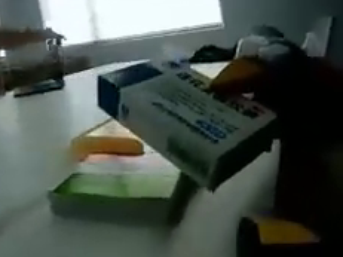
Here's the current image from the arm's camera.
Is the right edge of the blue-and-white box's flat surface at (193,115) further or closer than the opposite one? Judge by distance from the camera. Further
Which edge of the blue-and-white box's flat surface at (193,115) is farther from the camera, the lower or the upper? Upper
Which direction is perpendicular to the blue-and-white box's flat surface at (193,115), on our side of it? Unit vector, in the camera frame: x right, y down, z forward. (0.14, -0.78, -0.60)
